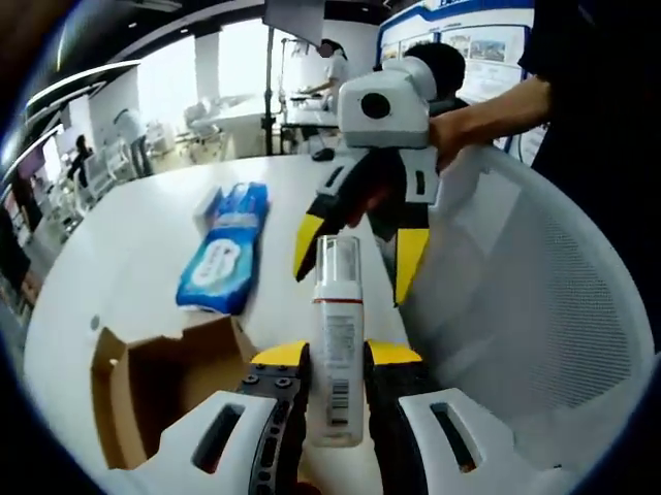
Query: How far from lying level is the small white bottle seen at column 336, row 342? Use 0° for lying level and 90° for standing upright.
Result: 16 degrees
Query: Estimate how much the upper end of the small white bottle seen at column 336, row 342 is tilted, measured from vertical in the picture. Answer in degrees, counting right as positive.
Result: 1
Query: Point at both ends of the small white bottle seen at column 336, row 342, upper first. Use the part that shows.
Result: column 337, row 236 and column 335, row 446
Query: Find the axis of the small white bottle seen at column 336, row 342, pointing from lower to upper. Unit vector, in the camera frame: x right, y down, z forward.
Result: x=0.03, y=-0.86, z=0.51
